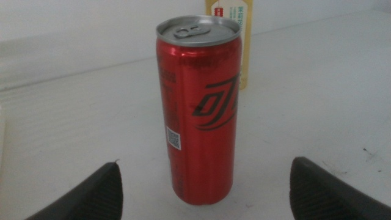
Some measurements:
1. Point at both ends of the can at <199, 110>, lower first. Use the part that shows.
<202, 204> and <196, 15>
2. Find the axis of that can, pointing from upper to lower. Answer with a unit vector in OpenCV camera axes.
[0.03, 0.82, 0.57]
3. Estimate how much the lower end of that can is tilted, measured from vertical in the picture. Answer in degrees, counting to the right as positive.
2
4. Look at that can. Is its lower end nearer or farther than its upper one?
Farther.
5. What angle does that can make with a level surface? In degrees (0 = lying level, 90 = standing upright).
88°.
